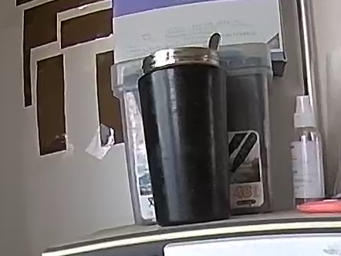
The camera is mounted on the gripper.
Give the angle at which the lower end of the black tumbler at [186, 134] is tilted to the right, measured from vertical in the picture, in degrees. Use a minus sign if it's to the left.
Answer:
4
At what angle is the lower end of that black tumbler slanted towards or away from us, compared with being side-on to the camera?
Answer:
6° towards us.
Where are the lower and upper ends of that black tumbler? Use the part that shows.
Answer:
[193, 223] and [181, 47]
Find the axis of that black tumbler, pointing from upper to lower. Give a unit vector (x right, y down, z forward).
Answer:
x=0.09, y=0.99, z=-0.12
